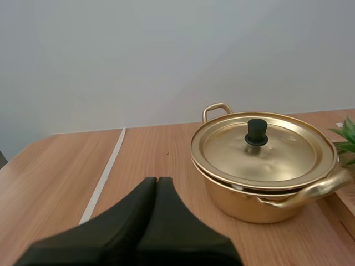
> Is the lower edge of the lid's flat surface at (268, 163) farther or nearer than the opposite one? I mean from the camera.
nearer
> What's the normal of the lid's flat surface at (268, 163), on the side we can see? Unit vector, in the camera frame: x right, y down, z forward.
[-0.11, -0.87, -0.48]
